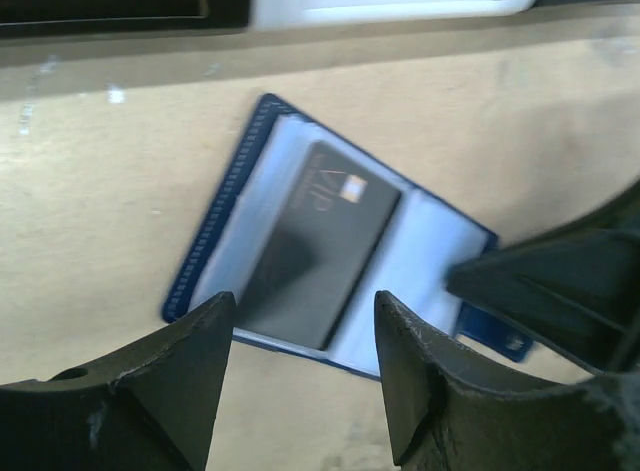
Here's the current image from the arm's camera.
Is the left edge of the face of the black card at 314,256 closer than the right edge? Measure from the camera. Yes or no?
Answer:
Yes.
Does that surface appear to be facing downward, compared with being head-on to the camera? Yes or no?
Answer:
Yes.
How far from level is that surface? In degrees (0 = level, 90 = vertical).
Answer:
2 degrees.
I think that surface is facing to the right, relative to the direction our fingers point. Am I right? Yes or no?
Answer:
Yes.
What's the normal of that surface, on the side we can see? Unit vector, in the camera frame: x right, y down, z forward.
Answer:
(0.38, 0.24, -0.89)
